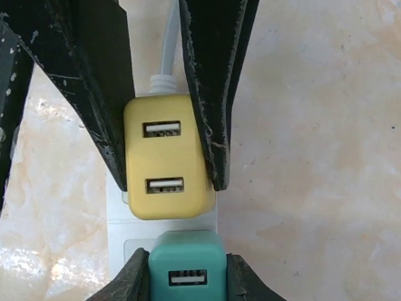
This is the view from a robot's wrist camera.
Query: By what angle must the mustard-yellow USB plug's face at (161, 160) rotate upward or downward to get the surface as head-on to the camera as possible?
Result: turn it downward by 4°
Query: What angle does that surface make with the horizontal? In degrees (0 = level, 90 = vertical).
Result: 2°
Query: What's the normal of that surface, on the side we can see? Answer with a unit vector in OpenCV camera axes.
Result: (-0.02, -0.09, -1.00)
